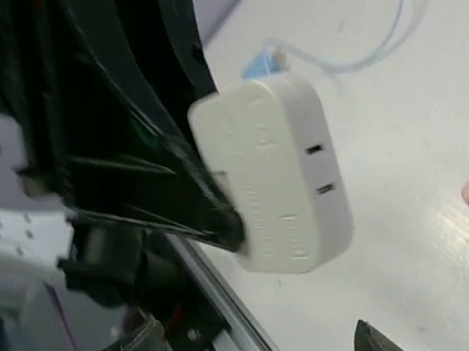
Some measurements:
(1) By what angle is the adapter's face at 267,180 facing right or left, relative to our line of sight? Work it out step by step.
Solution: Normal (right, down, forward): x=-0.71, y=0.29, z=-0.64
Result: Left by 44 degrees
